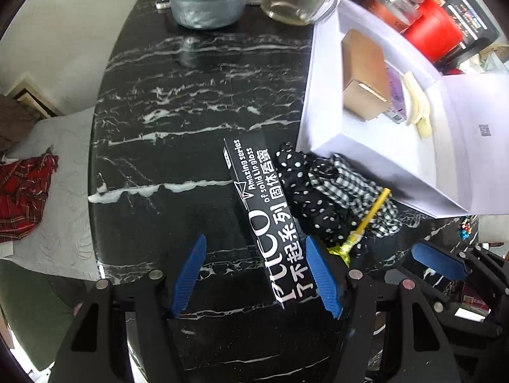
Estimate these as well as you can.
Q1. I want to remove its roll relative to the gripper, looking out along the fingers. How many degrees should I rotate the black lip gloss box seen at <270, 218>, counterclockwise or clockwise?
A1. turn it 21 degrees CW

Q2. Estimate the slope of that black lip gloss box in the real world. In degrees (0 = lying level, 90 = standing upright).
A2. 0 degrees

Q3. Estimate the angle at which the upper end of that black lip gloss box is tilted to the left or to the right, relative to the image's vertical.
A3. 20 degrees left

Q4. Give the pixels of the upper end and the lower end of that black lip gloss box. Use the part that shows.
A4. <239, 133> and <299, 302>

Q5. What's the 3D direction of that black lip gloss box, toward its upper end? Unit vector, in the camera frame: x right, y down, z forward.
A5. (-0.34, -0.94, 0.07)

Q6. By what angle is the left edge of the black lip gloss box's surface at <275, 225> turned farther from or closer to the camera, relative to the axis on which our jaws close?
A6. 8 degrees closer

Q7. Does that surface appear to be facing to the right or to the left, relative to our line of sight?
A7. right

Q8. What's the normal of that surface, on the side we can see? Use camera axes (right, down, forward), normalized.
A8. (0.16, -0.13, -0.98)

